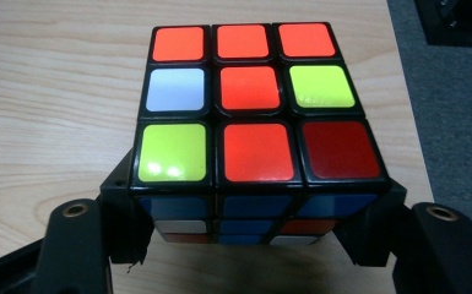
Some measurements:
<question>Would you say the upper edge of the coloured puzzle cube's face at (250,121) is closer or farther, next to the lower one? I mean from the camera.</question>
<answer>farther</answer>
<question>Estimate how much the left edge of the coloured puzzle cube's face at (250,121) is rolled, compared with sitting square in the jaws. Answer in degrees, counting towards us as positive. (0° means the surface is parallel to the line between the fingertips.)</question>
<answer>-1</answer>
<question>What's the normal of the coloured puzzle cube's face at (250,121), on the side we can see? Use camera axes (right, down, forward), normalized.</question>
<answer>x=0.07, y=-0.46, z=-0.88</answer>
